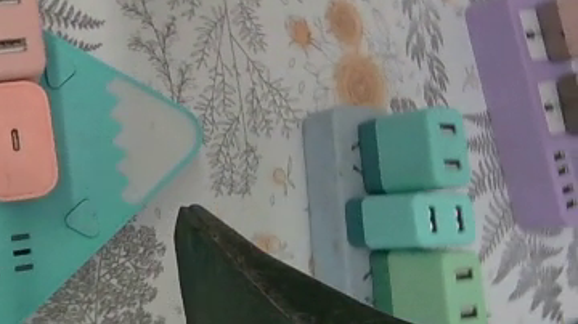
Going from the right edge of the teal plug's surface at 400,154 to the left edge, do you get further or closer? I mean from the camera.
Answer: further
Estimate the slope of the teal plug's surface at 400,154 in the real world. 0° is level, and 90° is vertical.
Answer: 89 degrees
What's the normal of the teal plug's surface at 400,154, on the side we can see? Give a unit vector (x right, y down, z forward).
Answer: (-0.75, -0.05, -0.66)
